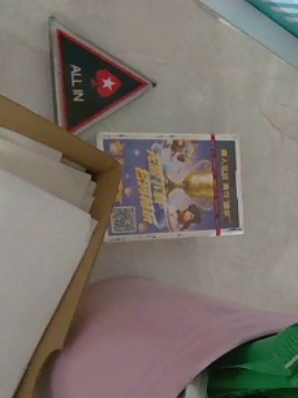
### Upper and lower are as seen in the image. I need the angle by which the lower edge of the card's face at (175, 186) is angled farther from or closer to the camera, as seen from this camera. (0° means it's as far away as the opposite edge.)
6 degrees closer.

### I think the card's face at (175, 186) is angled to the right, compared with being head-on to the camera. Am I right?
Yes.

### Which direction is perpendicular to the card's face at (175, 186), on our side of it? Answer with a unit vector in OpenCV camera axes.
(0.35, -0.07, -0.93)

